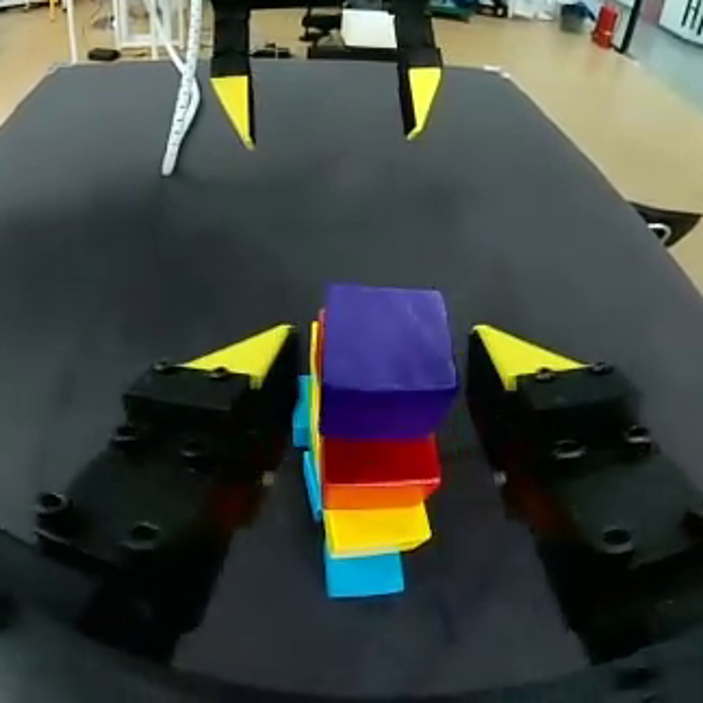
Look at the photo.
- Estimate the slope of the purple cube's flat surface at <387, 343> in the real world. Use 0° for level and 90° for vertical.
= 3 degrees.
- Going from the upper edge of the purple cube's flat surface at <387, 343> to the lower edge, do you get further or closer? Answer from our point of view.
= Closer.
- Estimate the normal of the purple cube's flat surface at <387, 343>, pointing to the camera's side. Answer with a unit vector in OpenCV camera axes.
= (0.04, -0.55, -0.83)
